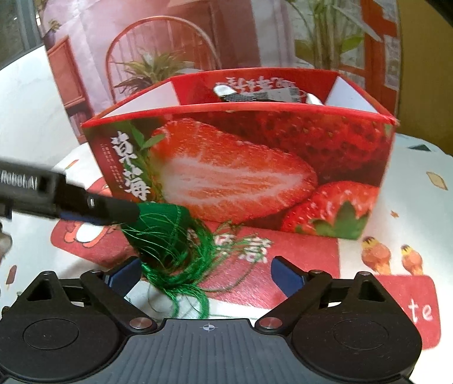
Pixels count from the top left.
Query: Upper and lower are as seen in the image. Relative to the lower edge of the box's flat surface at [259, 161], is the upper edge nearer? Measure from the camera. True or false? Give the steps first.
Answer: Normal (right, down, forward): x=-0.29, y=0.62, z=-0.73
Result: True
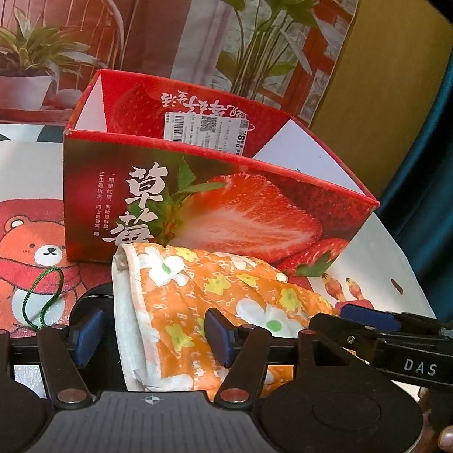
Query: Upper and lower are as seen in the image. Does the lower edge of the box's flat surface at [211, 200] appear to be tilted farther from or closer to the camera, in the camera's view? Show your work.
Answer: Normal (right, down, forward): x=0.24, y=0.68, z=-0.69
Result: Farther
